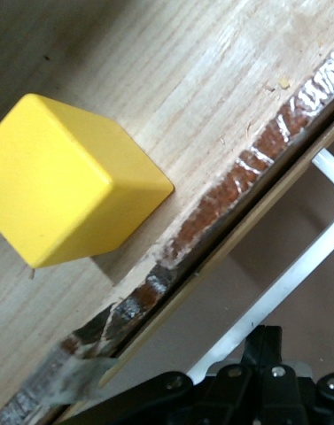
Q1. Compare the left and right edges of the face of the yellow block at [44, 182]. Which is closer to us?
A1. Right

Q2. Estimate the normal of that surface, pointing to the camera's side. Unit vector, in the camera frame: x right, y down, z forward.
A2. (-0.45, 0.01, -0.89)

